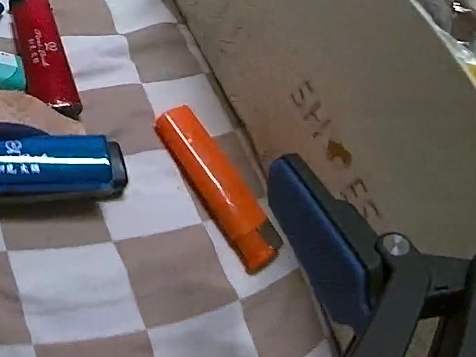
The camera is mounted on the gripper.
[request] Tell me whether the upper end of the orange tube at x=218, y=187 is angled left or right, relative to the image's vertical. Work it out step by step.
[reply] Ends: upper x=168, y=110; lower x=268, y=264
Result: Left.
